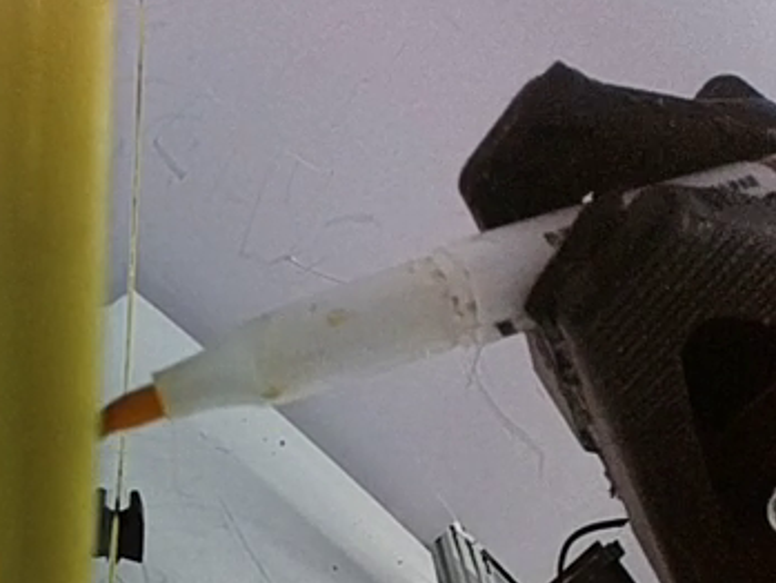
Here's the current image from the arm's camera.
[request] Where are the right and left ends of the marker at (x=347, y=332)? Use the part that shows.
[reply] (x=594, y=242) and (x=100, y=423)
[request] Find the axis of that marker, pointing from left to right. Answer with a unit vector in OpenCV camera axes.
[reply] (0.93, -0.35, 0.11)
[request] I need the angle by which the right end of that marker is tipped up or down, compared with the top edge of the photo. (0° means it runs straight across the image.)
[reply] up by 20 deg
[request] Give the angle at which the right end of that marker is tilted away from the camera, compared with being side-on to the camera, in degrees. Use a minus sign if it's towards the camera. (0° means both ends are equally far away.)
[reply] 3
